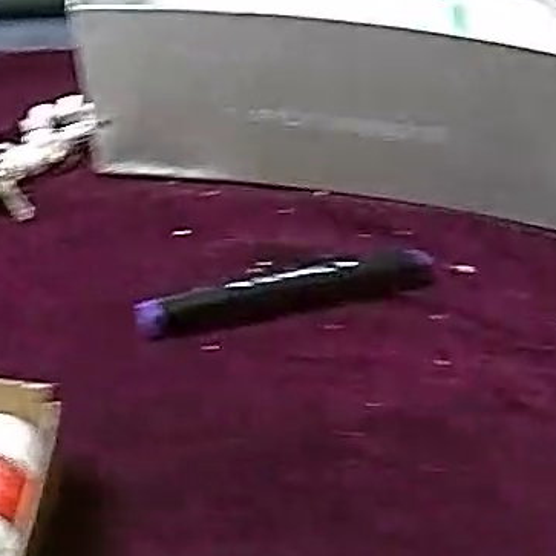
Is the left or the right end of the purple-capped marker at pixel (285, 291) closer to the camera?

left

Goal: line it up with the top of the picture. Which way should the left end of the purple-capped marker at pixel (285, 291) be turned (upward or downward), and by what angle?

turn it up by 11°

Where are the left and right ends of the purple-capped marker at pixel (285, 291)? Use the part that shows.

(137, 323) and (433, 264)

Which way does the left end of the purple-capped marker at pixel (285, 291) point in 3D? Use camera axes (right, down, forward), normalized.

(-0.88, 0.20, -0.44)

